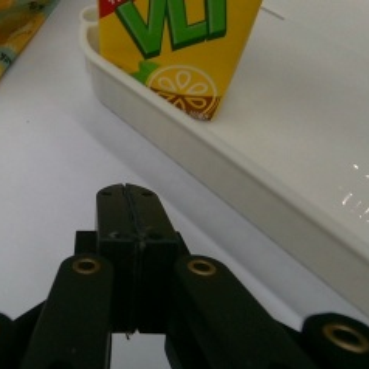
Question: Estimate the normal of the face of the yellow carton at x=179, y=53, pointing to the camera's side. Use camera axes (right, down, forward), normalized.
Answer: [-0.07, 0.81, -0.58]

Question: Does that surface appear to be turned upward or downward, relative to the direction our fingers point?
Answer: Down.

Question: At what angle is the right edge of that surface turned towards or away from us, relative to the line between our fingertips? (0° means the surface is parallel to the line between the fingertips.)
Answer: 13° towards.

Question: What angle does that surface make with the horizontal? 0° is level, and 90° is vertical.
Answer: 82°.

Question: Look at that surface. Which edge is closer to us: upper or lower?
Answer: Upper.

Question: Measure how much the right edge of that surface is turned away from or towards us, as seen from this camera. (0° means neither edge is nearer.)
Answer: 3° towards.

